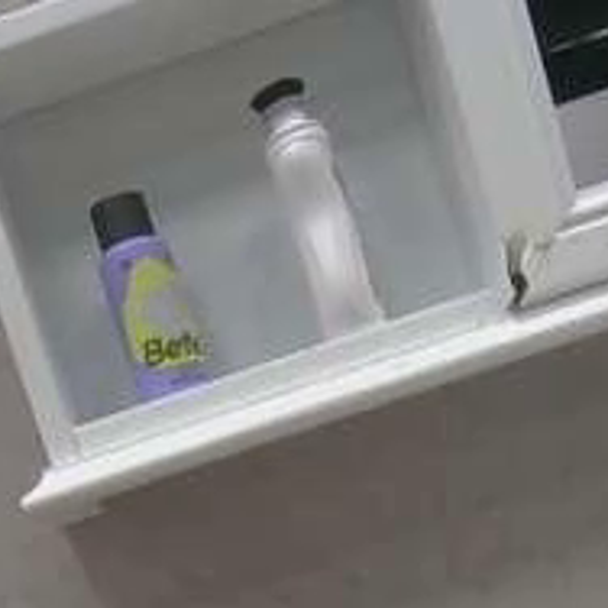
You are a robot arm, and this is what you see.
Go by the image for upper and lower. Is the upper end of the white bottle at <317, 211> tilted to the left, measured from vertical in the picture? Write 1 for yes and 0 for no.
1

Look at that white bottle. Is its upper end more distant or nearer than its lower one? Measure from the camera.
More distant

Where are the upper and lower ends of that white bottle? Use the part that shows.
<276, 83> and <355, 330>

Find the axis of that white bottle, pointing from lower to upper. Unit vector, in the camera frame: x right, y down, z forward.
x=-0.32, y=-0.91, z=0.26

